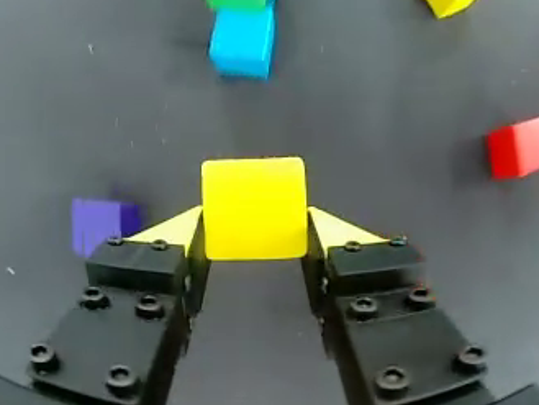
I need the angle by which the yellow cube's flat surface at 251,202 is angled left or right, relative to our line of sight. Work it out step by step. Normal (right, down, forward): [0.04, -0.39, -0.92]
Result: 0 degrees
